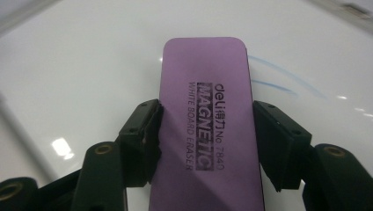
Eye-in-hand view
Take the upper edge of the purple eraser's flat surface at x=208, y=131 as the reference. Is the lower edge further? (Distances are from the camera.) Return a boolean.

False

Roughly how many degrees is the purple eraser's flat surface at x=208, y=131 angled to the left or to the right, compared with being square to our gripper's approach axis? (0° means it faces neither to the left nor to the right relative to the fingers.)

4 degrees to the left

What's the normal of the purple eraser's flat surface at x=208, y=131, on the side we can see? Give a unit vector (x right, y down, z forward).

[-0.05, -0.37, -0.93]

